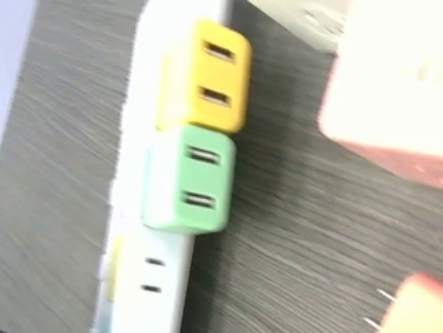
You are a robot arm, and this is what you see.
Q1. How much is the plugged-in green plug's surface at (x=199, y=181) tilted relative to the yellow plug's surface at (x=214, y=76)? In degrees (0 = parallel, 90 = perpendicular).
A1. 4 deg

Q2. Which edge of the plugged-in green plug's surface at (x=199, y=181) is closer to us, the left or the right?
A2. left

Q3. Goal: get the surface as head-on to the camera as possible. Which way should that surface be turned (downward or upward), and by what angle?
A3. turn it 6 deg down

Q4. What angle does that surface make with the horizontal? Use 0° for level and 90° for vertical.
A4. 69 deg

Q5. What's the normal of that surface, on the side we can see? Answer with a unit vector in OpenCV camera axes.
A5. x=0.30, y=-0.13, z=-0.94

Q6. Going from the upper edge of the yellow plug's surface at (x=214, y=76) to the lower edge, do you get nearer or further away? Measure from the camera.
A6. nearer

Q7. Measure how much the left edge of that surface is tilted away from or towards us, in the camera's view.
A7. 22 deg towards

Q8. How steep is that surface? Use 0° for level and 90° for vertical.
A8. 72 deg

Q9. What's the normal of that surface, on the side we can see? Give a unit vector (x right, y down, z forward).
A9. x=0.36, y=-0.17, z=-0.92

